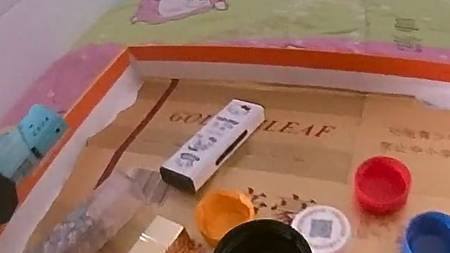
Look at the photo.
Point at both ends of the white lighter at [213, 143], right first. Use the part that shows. [257, 101] and [169, 187]
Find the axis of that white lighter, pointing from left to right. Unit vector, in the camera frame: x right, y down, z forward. [0.57, -0.55, 0.61]
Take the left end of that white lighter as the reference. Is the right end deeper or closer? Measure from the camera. Deeper
